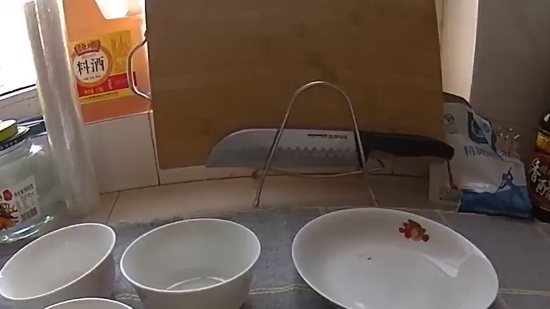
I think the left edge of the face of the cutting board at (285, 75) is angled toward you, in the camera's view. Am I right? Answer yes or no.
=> Yes.
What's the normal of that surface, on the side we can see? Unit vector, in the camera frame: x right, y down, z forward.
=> x=0.16, y=-0.01, z=-0.99
